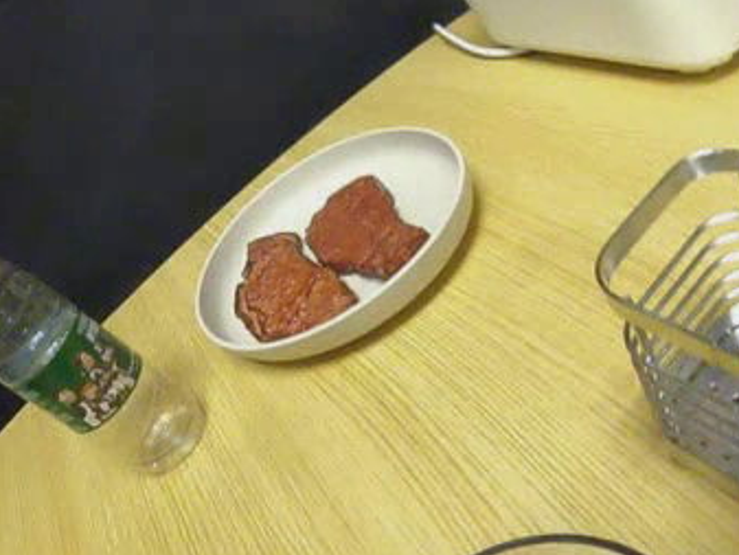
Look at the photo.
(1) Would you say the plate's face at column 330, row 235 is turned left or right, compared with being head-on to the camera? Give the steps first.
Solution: Normal (right, down, forward): [-0.52, -0.62, -0.58]
Result: Left.
